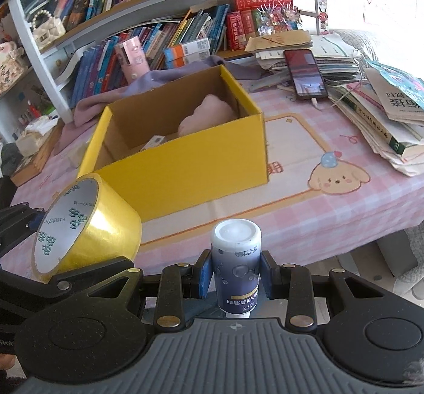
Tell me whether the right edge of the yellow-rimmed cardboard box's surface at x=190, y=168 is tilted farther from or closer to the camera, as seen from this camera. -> Farther.
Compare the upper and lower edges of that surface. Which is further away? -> Lower.
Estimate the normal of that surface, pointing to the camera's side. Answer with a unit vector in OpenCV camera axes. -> x=0.21, y=0.74, z=-0.65
